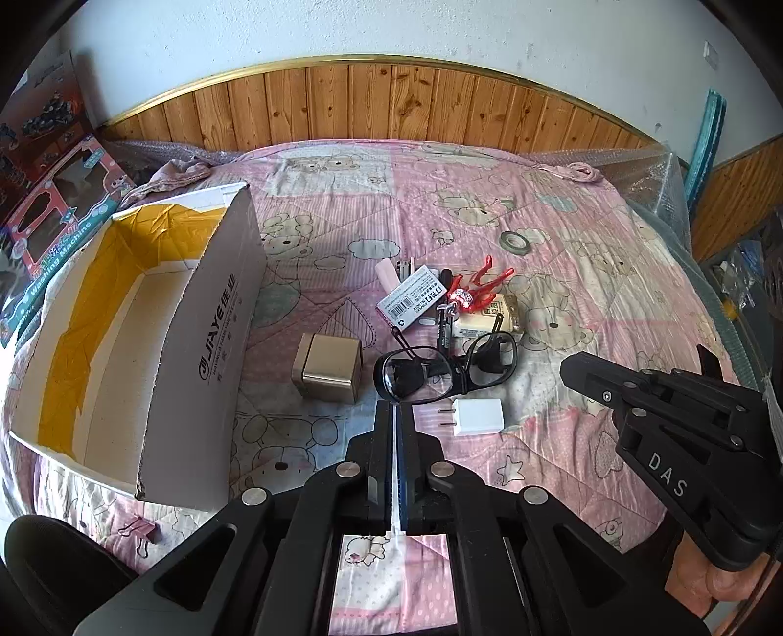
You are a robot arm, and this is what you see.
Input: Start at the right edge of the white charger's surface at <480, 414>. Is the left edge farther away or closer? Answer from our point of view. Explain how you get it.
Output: Normal (right, down, forward): [0.15, -0.56, -0.82]
Result: closer
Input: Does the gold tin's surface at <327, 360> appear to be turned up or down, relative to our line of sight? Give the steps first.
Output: Normal (right, down, forward): [0.02, -0.57, -0.82]
Result: up
